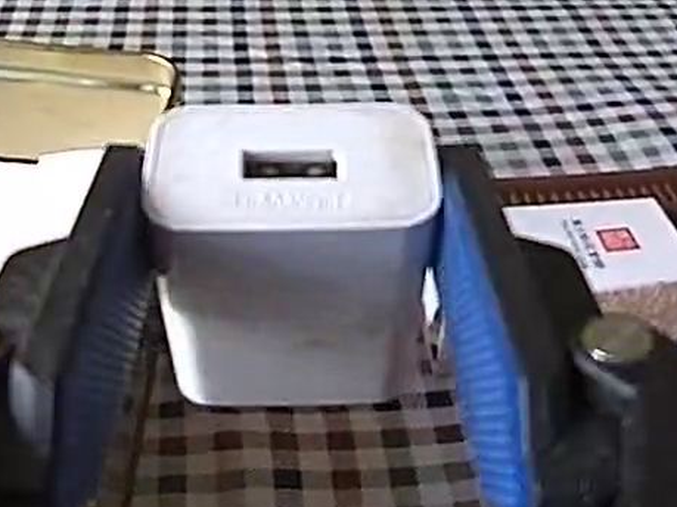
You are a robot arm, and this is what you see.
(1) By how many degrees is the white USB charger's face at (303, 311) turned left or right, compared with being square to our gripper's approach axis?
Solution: 0 degrees
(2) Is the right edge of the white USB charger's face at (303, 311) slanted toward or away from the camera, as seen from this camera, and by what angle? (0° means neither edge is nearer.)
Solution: Away from the camera by 2 degrees
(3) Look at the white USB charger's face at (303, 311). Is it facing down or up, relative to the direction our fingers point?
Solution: Down
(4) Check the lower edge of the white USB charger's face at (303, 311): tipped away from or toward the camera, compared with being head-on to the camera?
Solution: Away from the camera
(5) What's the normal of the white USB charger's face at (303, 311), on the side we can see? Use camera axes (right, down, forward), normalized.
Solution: (0.05, 0.80, -0.60)
